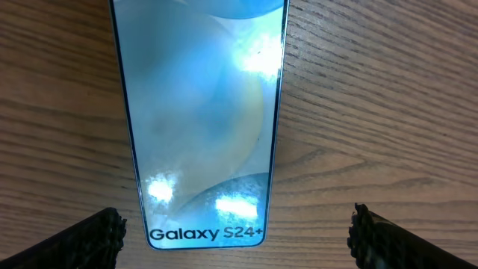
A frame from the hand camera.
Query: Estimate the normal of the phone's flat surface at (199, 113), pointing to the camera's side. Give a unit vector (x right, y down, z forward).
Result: x=0.07, y=0.41, z=-0.91
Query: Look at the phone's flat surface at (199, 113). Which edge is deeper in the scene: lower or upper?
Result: Lower.
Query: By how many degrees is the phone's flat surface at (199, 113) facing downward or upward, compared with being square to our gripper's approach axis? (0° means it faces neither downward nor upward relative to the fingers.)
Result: Up by 2°.
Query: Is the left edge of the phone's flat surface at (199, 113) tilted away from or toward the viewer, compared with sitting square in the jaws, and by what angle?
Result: Toward by 4°.
